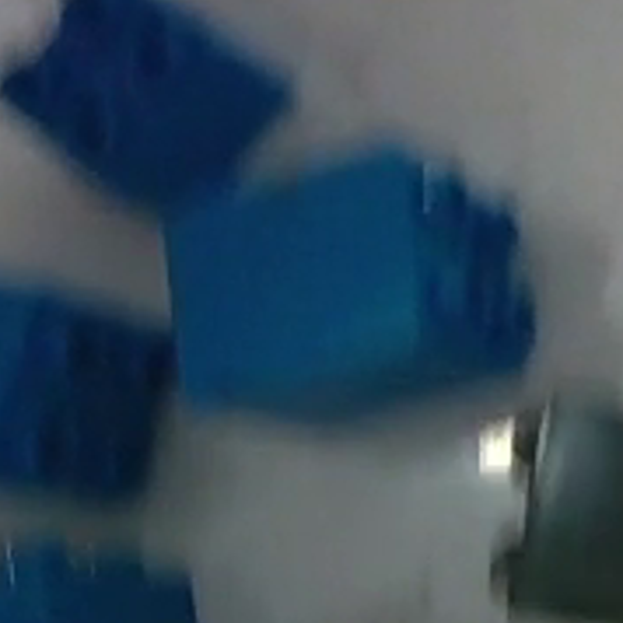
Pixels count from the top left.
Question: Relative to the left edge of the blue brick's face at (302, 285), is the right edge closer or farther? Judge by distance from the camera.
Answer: Closer.

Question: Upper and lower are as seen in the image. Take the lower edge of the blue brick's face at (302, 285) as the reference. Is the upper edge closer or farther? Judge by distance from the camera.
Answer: Farther.

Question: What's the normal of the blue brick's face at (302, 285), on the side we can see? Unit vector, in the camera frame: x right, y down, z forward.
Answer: [-0.53, -0.23, -0.82]

